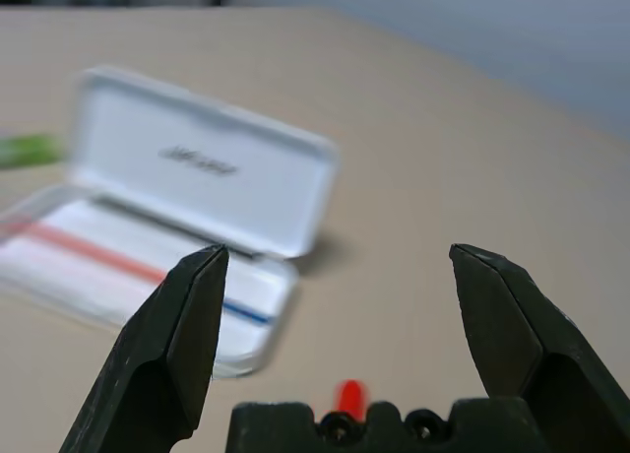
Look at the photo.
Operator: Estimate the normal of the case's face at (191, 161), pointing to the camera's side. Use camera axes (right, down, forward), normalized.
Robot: [-0.15, 0.13, -0.98]
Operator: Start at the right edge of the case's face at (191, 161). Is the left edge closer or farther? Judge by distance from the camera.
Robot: farther
